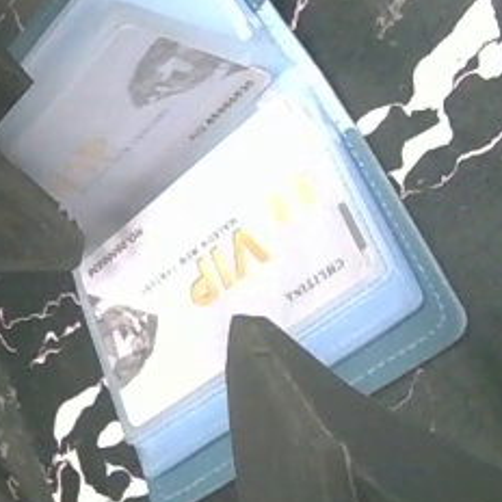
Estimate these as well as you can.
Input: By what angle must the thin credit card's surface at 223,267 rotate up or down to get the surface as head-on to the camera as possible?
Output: Turn it down by 4 deg
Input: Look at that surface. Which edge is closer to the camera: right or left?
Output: Right
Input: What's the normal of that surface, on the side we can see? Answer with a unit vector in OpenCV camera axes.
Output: x=-0.58, y=-0.07, z=-0.81
